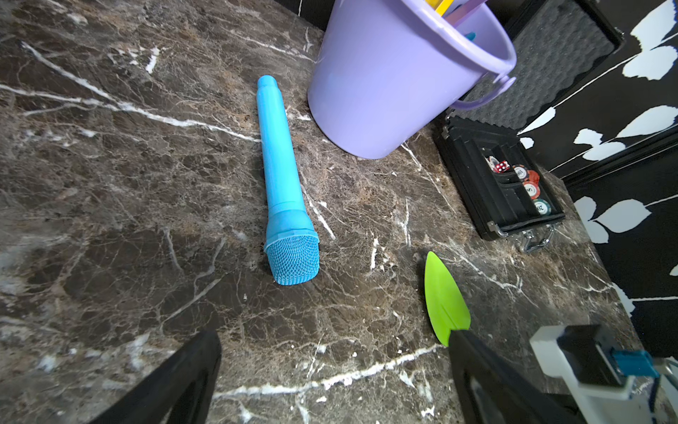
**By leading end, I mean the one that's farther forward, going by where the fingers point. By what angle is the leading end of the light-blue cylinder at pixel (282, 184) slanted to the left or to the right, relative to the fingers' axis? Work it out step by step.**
Ends: upper (266, 75); lower (297, 284)
Axis, lower to upper (right, down, forward): (-0.24, -0.87, 0.44)
Fingers: (-0.02, -0.47, 0.88)
Result: Left by 16°.

